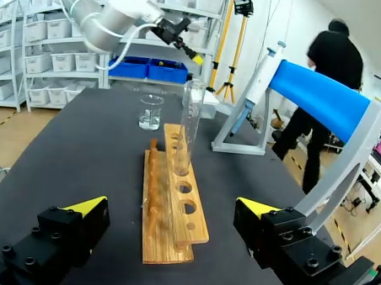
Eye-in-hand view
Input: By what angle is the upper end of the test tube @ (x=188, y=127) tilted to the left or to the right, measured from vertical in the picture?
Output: To the right by 11 degrees.
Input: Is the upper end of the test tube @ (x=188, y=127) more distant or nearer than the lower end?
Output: Nearer.
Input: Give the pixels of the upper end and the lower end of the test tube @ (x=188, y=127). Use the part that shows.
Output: (x=197, y=79) and (x=179, y=175)
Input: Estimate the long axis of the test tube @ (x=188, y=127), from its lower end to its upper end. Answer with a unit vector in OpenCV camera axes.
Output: (0.17, -0.81, -0.56)
